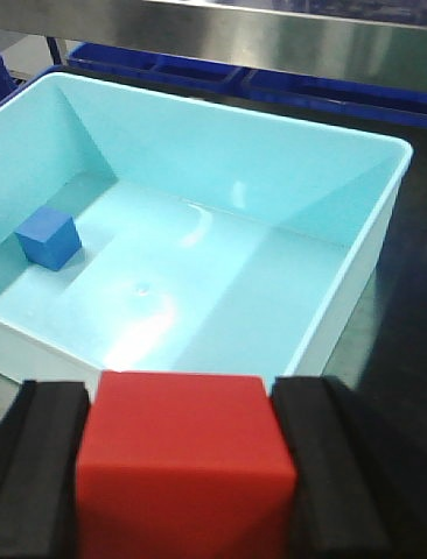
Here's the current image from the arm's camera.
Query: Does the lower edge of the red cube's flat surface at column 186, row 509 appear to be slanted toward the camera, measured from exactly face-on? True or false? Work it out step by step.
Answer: Normal (right, down, forward): x=0.10, y=0.38, z=-0.92
Result: False
